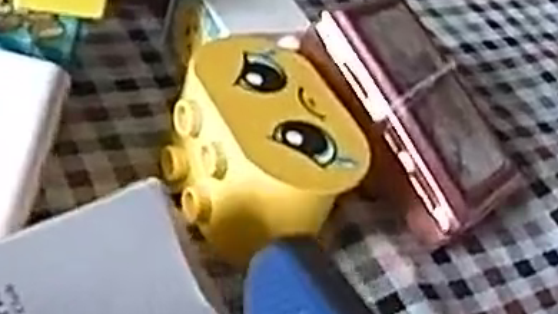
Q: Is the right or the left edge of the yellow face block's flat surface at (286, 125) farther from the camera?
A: the right edge
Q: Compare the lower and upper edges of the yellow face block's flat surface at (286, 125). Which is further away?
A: the upper edge
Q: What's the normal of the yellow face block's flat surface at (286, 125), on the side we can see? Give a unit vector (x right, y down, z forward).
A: x=0.30, y=-0.73, z=-0.62
